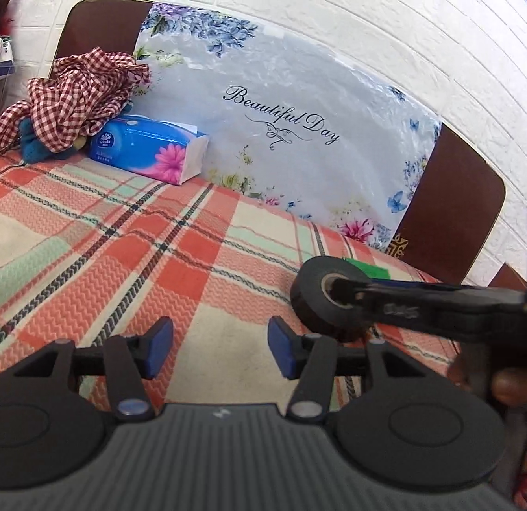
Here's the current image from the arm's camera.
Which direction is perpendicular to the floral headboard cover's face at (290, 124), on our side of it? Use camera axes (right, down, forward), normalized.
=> x=-0.01, y=0.44, z=-0.90
